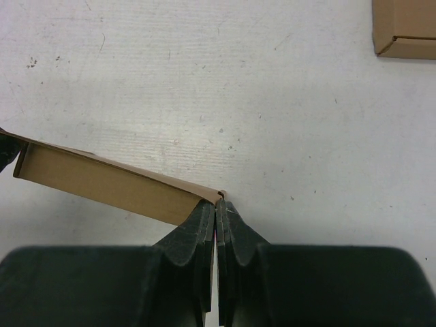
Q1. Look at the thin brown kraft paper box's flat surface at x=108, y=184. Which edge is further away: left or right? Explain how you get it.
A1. Normal (right, down, forward): x=-0.08, y=0.05, z=-1.00
Result: The left edge.

